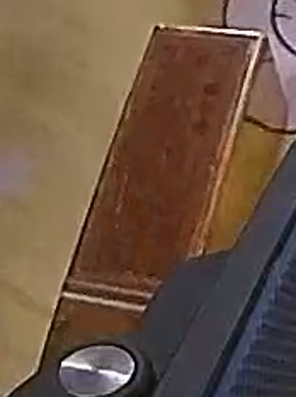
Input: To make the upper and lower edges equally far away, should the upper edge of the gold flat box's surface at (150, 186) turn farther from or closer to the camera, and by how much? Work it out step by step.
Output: Normal (right, down, forward): (-0.32, -0.54, -0.78)
Result: turn it 36° closer to the camera
